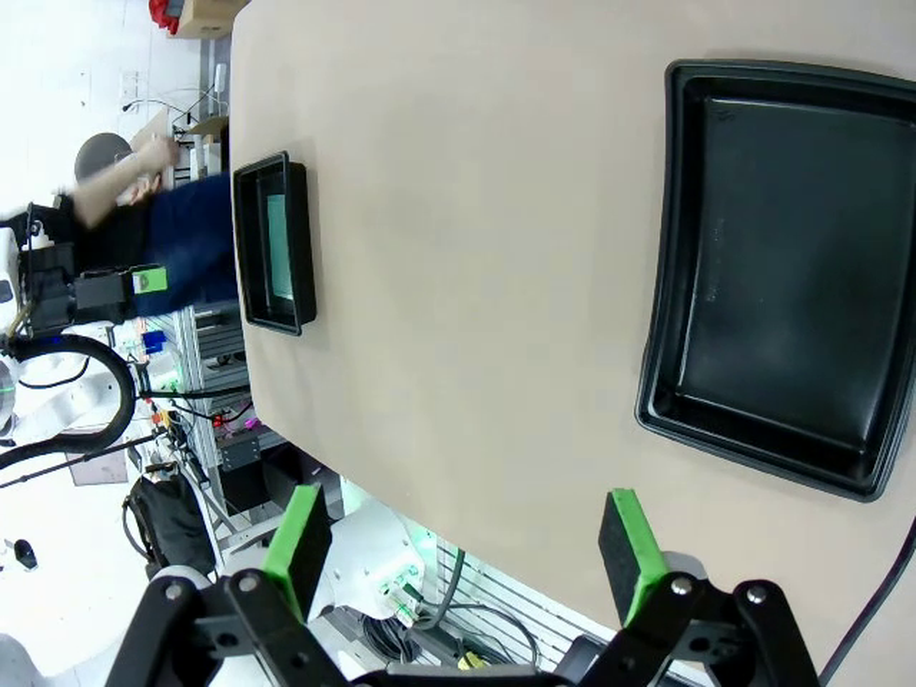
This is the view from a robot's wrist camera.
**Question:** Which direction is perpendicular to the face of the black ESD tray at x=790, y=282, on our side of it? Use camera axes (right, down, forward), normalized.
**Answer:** x=-0.69, y=0.20, z=-0.70

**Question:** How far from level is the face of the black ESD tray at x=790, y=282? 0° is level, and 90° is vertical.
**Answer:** 1°

